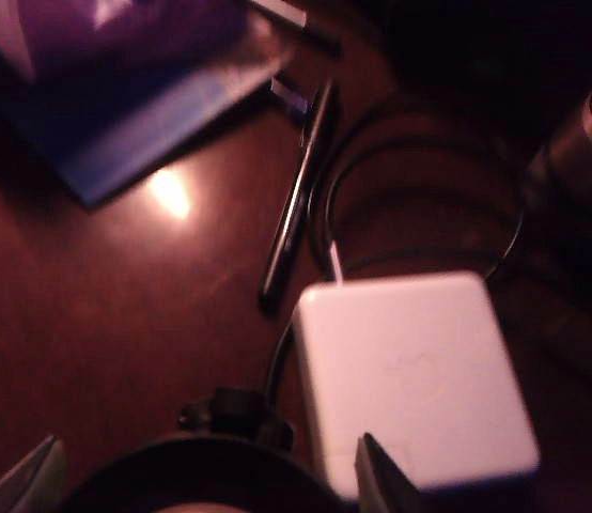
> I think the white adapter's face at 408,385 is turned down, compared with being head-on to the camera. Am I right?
no
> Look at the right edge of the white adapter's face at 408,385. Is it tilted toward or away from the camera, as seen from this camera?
away
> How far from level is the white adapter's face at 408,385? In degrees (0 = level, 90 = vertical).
1°
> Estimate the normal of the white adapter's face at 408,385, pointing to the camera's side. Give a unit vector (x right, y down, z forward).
(0.16, -0.43, -0.89)
